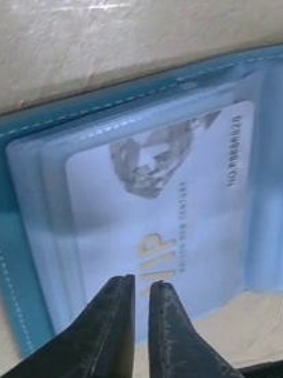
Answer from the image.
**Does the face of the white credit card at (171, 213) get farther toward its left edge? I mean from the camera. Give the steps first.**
Normal (right, down, forward): [0.40, 0.59, -0.70]
Result: No

